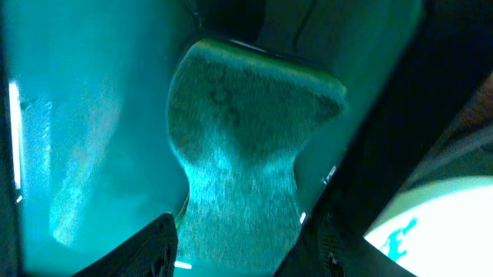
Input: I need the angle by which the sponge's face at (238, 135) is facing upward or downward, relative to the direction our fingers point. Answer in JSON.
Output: {"direction": "down", "degrees": 5}
